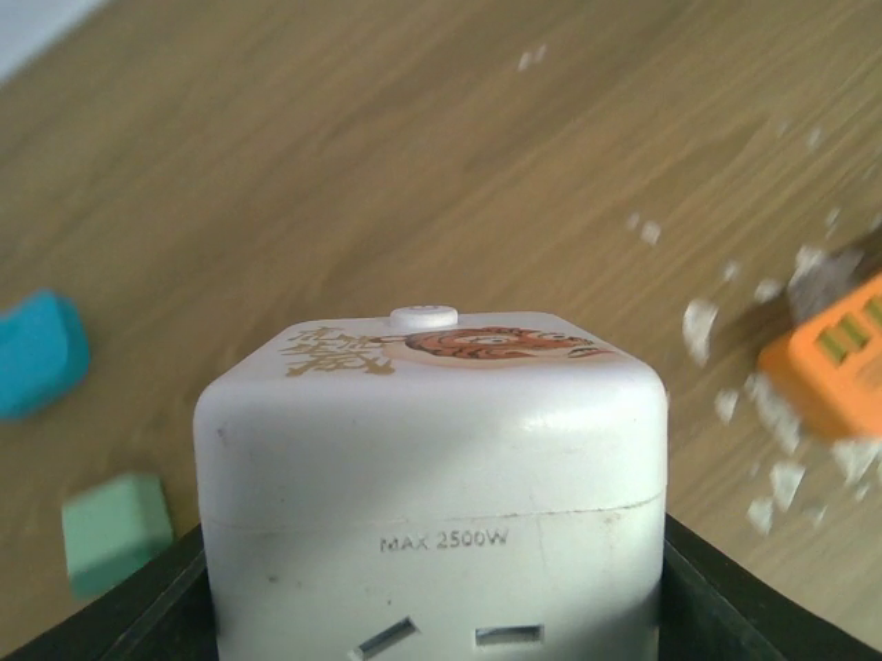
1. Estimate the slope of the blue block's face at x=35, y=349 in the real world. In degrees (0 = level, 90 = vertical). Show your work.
Normal (right, down, forward): x=-0.15, y=-0.26, z=-0.95
Up: x=-0.18, y=-0.27, z=-0.95
Result: 2 deg
